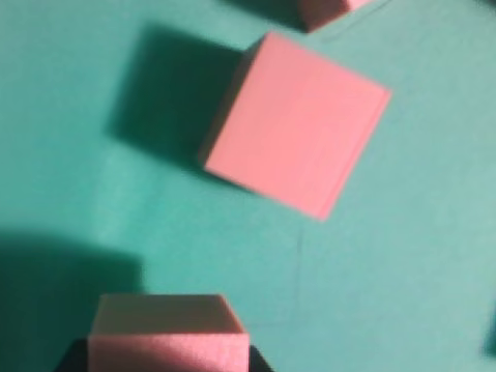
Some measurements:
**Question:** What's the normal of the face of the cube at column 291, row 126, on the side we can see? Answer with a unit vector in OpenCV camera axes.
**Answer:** (0.19, 0.13, -0.97)

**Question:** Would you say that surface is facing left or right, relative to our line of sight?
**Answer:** right

